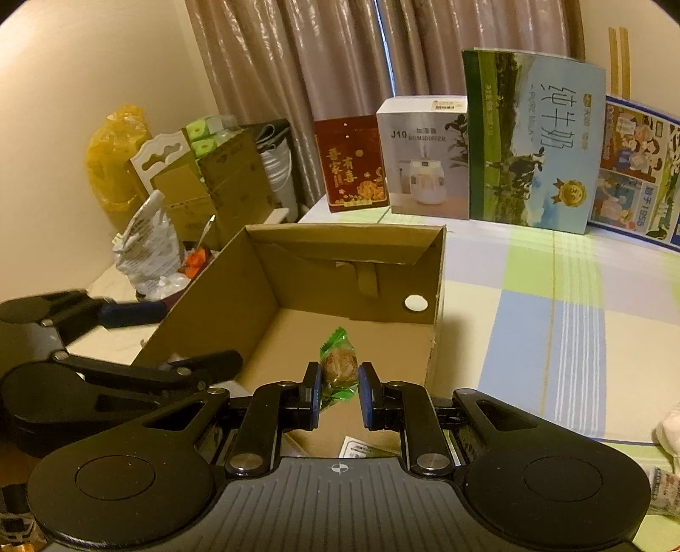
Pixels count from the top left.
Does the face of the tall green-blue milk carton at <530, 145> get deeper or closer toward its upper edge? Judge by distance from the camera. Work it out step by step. Normal (right, down, forward): (-0.37, 0.67, -0.64)
Result: closer
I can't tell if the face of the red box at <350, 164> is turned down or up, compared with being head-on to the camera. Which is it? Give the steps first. Normal (right, down, forward): (-0.15, 0.64, -0.75)
Result: down
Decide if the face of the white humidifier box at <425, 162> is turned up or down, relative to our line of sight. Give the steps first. Normal (right, down, forward): (-0.38, 0.66, -0.65)
Result: down
